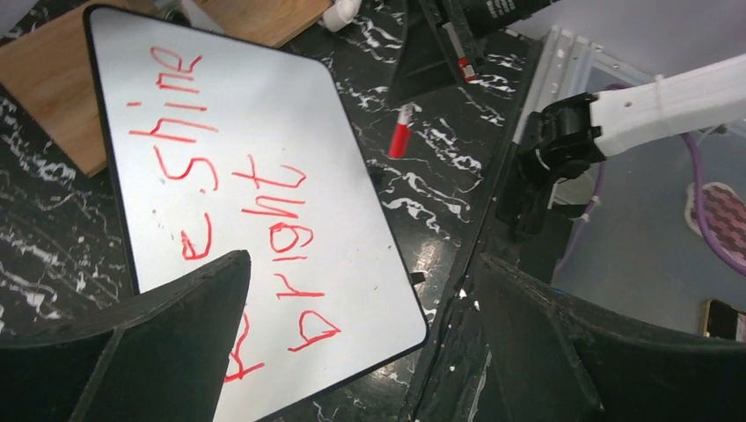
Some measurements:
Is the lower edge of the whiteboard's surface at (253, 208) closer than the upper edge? Yes.
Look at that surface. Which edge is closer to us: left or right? Left.
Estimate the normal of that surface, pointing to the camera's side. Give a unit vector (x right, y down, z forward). x=0.62, y=-0.42, z=-0.66
